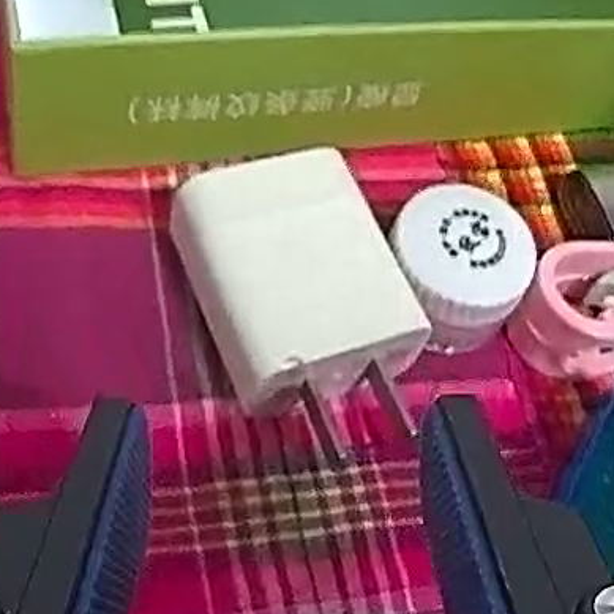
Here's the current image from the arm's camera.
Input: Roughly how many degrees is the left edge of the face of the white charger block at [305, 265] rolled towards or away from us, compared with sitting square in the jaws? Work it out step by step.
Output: Normal (right, down, forward): [0.21, -0.48, -0.85]
Line between the fingertips: [1.00, 0.00, 0.04]
Result: Towards by 10 degrees
